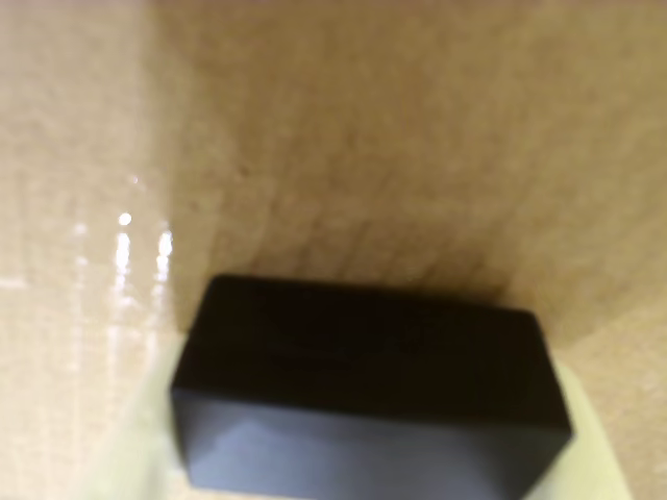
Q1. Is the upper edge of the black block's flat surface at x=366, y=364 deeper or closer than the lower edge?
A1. Deeper

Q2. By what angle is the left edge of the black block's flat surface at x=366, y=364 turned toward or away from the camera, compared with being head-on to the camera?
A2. 10° toward

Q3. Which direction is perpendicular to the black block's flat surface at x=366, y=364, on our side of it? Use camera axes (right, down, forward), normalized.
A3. x=0.11, y=-0.74, z=-0.67

